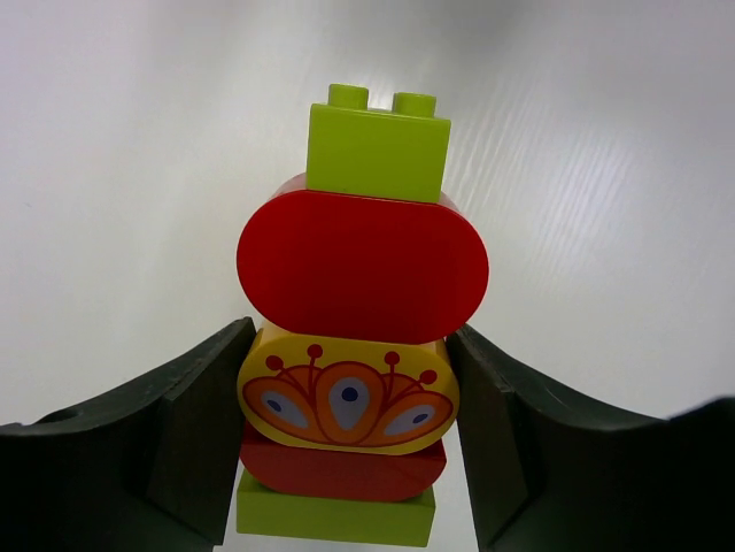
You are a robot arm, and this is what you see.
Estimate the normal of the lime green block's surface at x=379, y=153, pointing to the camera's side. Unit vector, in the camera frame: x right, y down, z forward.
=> (0.01, 0.35, -0.94)
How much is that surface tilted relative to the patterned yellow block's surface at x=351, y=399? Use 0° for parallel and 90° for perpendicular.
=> 1°.
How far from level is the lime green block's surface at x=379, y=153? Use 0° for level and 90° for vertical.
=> 13°.
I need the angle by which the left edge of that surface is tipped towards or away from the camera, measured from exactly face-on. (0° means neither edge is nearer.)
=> Towards the camera by 2°.
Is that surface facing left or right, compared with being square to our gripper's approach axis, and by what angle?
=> Right by 1°.
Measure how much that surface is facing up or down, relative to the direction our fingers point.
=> Up by 29°.
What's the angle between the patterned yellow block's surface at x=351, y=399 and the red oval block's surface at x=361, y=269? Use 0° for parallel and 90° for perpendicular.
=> 2°.
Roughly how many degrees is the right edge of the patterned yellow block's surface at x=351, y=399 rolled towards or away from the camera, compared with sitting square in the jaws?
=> Away from the camera by 1°.
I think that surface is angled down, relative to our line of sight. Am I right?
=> Yes.
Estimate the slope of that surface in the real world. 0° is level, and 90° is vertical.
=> 13°.
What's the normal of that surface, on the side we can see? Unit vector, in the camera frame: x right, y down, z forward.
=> (0.01, 0.34, -0.94)
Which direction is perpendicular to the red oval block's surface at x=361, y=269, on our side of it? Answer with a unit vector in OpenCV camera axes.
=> (-0.01, 0.38, -0.93)
